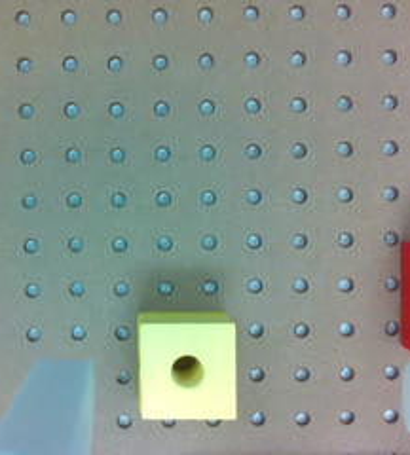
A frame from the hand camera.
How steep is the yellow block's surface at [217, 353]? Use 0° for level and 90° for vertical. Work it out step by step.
Normal (right, down, forward): (0.14, 0.04, -0.99)
Up: (0.14, 0.04, -0.99)
Result: 0 degrees
